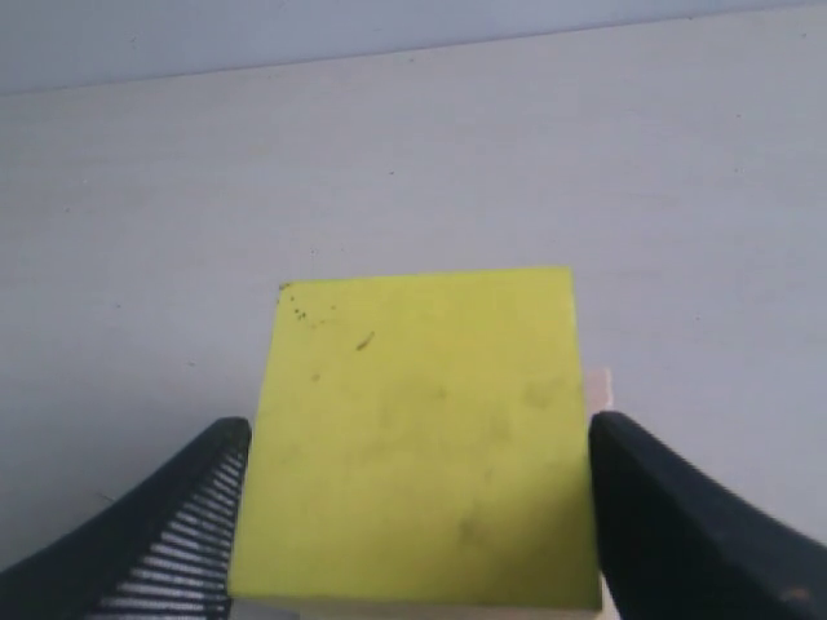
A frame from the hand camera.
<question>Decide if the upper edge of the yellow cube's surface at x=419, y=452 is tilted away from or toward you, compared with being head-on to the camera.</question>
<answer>away</answer>
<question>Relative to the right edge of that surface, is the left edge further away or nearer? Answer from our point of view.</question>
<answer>further away</answer>
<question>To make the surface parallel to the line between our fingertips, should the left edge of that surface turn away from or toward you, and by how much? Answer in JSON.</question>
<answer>{"turn": "toward", "degrees": 13}</answer>
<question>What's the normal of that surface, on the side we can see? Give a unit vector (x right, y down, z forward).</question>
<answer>(-0.19, -0.49, -0.85)</answer>
